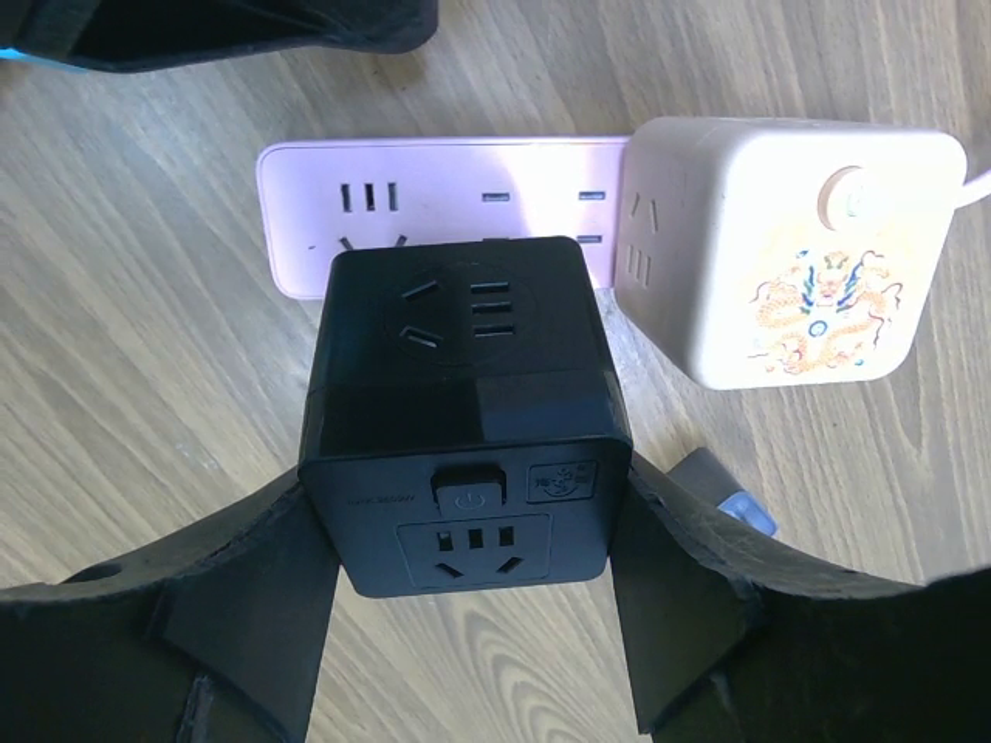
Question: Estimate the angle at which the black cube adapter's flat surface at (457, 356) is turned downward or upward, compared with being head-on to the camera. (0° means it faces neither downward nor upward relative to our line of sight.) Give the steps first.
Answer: Normal (right, down, forward): [-0.02, -0.64, -0.77]
Result: Up by 41°.

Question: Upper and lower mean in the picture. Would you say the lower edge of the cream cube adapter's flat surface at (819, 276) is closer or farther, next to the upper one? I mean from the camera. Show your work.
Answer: Normal (right, down, forward): [0.14, 0.39, -0.91]
Result: Farther.

